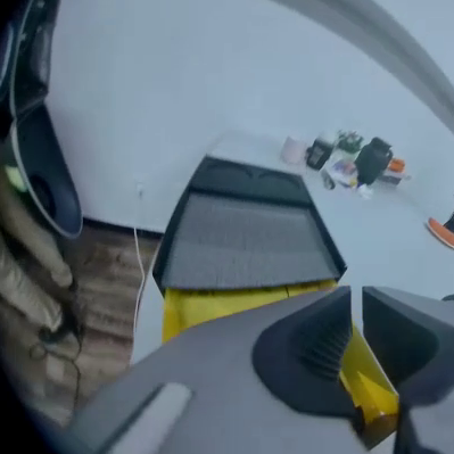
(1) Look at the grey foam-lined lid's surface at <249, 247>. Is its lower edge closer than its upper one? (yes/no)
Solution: Yes.
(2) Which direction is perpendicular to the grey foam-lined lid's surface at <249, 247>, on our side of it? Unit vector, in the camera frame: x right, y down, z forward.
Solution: x=0.05, y=-0.72, z=-0.69
